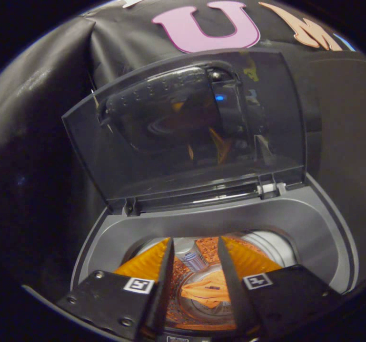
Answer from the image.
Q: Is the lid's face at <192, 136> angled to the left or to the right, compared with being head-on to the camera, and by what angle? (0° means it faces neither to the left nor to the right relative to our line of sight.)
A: 3 degrees left
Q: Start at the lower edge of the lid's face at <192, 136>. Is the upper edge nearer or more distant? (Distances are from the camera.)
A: nearer
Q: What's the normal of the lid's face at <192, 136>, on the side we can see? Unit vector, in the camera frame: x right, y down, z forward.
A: [-0.10, 0.48, -0.87]
